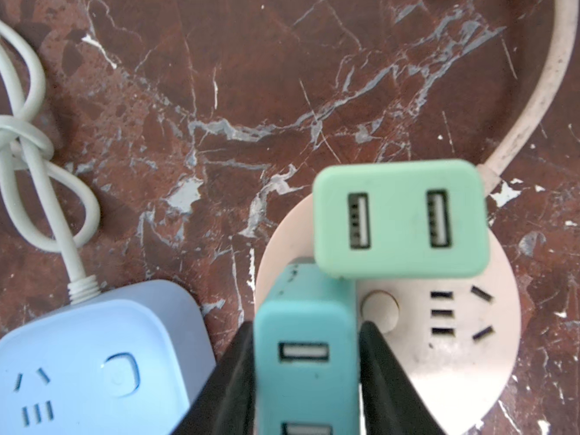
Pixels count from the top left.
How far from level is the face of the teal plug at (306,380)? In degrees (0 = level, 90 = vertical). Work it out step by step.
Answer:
Normal (right, down, forward): (-0.14, 0.13, -0.98)
Up: (-0.20, 0.12, -0.97)
Result: 3 degrees
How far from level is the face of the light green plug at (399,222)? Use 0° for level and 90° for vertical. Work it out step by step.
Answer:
Normal (right, down, forward): (-0.20, 0.06, -0.98)
Up: (-0.20, 0.12, -0.97)
Result: 4 degrees
